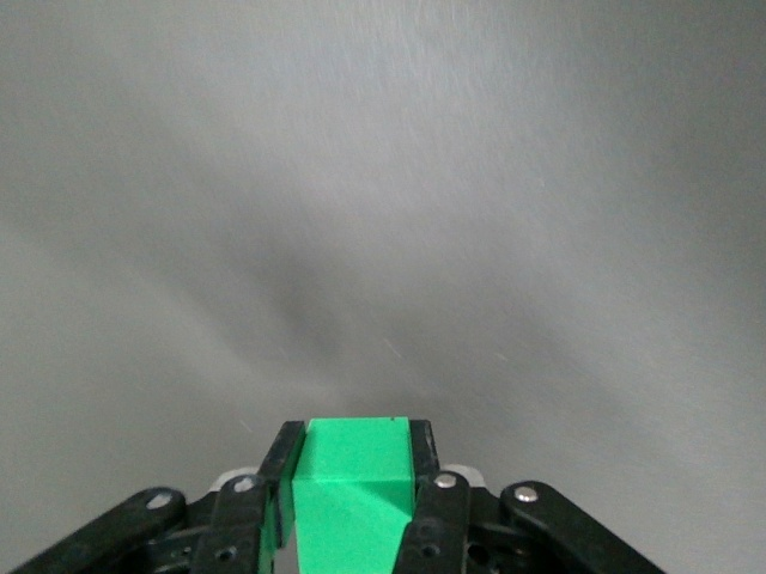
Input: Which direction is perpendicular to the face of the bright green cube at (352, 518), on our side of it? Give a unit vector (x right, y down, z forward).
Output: [-0.06, 0.18, -0.98]
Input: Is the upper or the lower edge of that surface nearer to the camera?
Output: The upper edge
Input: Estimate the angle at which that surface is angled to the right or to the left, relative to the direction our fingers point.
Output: To the left by 3 degrees
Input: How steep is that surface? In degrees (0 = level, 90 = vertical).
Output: 4 degrees
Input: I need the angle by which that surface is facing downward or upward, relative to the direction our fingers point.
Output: Downward by 6 degrees
